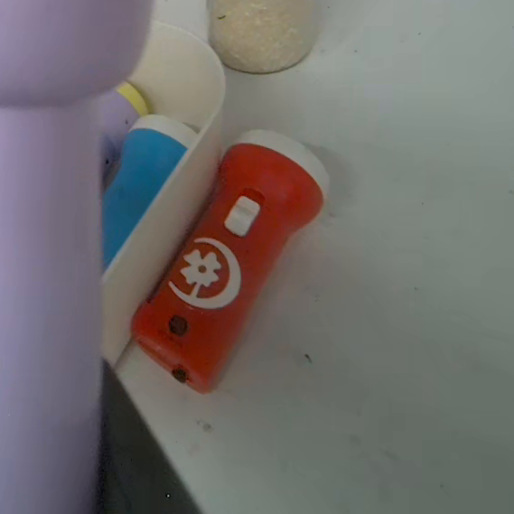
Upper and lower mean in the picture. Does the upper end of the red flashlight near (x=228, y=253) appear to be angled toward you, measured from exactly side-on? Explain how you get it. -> Ends: upper (x=292, y=139); lower (x=164, y=368)
Axis, lower to upper (right, down, forward): [0.47, -0.80, 0.38]
Result: no
